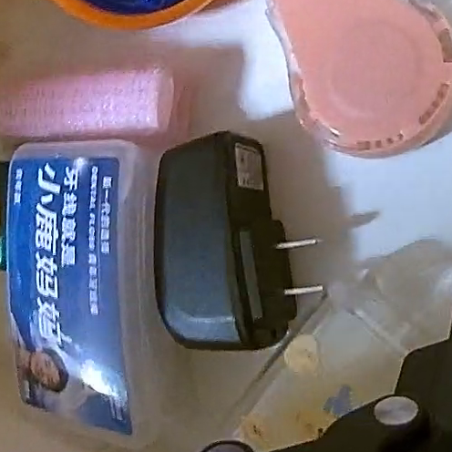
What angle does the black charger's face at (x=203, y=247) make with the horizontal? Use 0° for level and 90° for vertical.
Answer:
5°
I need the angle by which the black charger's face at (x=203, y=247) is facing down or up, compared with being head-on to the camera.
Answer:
2° up
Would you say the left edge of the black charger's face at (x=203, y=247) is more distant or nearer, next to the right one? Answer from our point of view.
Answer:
more distant
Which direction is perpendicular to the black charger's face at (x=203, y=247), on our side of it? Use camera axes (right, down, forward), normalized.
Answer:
x=-0.53, y=-0.06, z=-0.85
